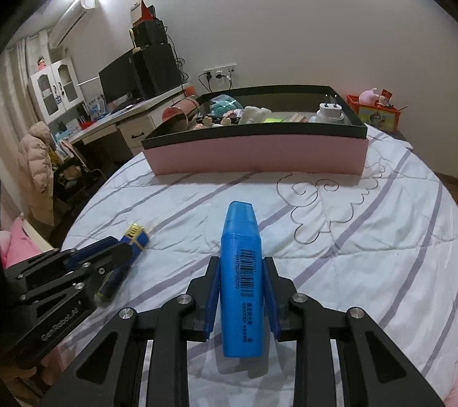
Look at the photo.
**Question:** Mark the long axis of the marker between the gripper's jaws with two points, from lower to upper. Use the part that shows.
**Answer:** (243, 358) and (240, 201)

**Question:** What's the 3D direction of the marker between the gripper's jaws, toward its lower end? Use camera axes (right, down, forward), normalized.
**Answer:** (-0.01, 0.84, -0.54)

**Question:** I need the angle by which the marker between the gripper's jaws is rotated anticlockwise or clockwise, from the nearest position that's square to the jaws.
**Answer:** anticlockwise by 1°

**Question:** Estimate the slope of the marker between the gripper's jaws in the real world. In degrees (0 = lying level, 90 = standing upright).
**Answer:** 14°

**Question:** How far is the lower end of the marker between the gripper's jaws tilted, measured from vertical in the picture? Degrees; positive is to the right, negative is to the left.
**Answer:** 1

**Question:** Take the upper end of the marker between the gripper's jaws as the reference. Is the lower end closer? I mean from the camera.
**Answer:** yep

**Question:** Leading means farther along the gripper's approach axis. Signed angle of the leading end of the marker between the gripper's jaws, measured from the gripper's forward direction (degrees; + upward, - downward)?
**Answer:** 46

